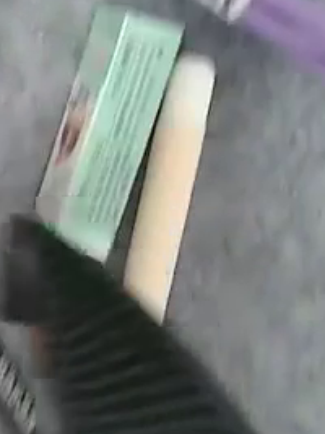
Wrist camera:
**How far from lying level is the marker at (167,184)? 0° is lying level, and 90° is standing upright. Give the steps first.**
Ends: upper (196,55); lower (138,315)
Axis, lower to upper (right, down, forward): [0.22, -0.95, -0.23]
Up: [0.48, 0.32, -0.82]
Result: 1°

